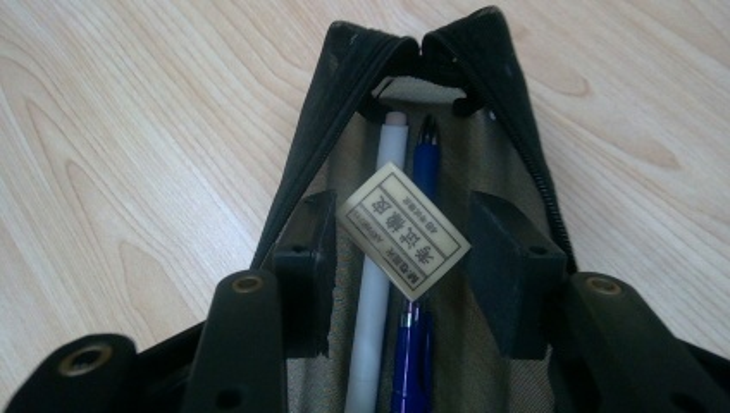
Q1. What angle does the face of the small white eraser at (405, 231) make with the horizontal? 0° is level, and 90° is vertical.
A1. 18 deg

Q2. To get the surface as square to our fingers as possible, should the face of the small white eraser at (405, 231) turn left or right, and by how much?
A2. turn it 7 deg right

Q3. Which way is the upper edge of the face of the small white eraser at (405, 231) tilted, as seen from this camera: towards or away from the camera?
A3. towards

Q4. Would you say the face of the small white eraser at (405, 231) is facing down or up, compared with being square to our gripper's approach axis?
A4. up

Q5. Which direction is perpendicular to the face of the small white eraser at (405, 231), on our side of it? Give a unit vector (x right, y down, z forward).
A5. (-0.12, 0.12, -0.99)

